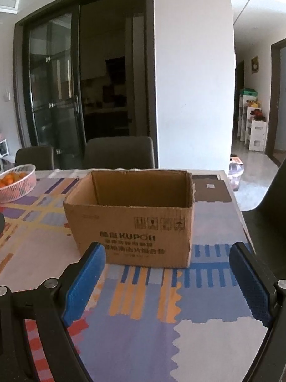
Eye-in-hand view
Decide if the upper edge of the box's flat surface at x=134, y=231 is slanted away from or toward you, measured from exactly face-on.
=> Toward.
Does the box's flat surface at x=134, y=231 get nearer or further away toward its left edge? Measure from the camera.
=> Further away.
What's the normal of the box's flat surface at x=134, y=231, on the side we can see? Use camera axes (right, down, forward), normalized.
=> [-0.18, 0.49, -0.85]
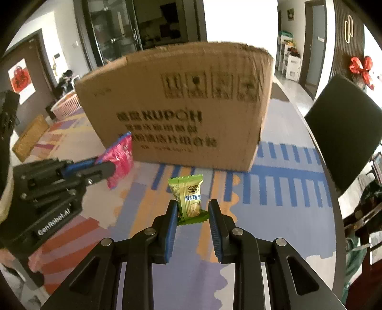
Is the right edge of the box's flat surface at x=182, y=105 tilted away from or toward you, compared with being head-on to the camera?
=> Toward.
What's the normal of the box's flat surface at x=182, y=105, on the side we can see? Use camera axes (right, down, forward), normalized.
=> [-0.22, 0.74, -0.63]
